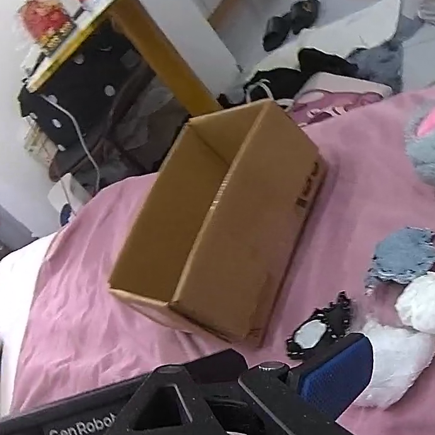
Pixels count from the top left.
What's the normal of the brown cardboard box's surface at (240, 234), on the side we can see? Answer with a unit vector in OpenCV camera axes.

x=0.53, y=-0.05, z=-0.85

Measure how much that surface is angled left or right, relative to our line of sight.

35° right

